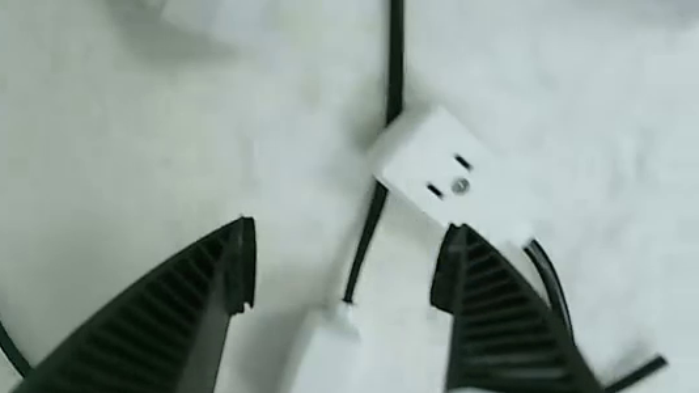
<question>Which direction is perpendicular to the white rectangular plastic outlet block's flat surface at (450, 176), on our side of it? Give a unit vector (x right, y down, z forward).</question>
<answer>(0.08, 0.26, -0.96)</answer>
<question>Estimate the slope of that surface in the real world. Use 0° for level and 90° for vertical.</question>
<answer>5 deg</answer>
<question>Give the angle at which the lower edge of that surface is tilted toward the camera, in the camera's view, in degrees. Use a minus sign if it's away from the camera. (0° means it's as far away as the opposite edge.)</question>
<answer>-14</answer>
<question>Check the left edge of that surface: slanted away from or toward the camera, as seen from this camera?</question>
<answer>Toward the camera</answer>
